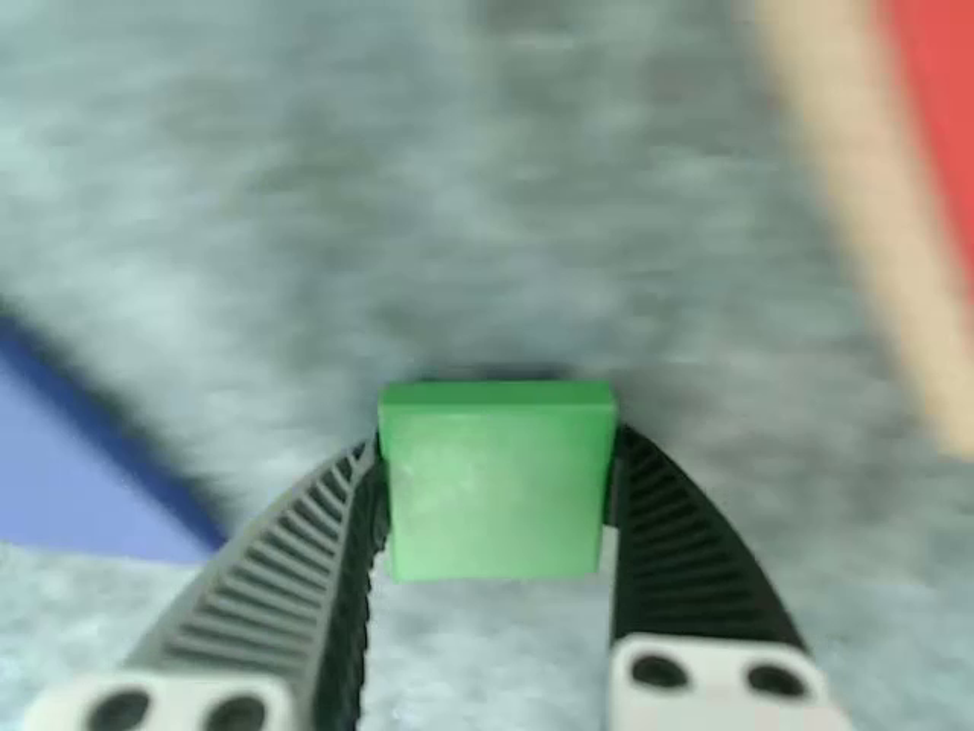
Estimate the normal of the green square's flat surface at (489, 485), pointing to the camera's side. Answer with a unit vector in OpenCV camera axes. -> [0.03, 0.48, -0.87]
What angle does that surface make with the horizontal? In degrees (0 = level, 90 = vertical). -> 3 degrees.
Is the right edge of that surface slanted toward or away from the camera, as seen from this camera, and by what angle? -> Away from the camera by 2 degrees.
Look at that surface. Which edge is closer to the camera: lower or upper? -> The upper edge.
